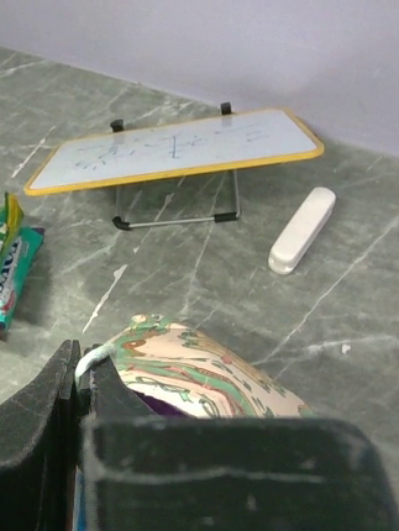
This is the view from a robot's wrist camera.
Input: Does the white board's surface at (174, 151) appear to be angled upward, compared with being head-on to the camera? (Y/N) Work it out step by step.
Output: Normal (right, down, forward): x=-0.09, y=-0.88, z=-0.47
Result: Y
